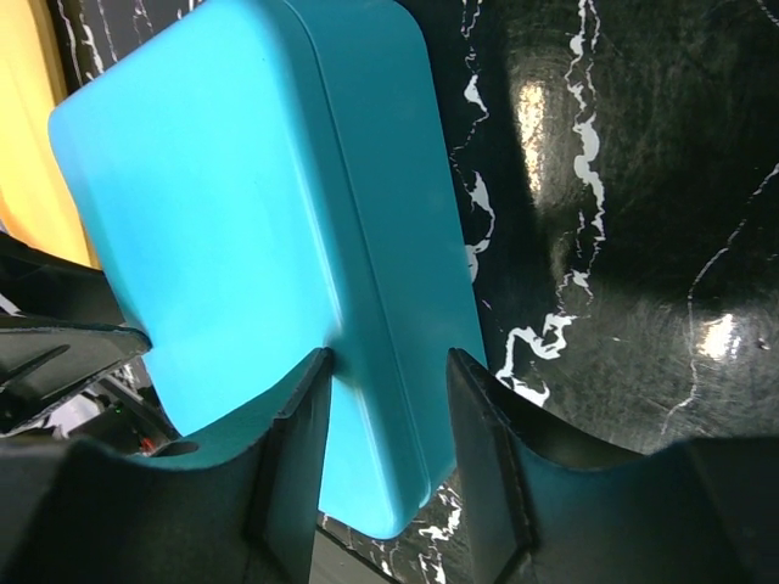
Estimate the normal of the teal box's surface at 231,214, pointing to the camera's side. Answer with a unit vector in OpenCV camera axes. (-0.61, 0.37, -0.70)
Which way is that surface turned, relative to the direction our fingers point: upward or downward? upward
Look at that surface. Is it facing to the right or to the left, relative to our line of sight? to the left
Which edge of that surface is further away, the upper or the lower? the lower edge
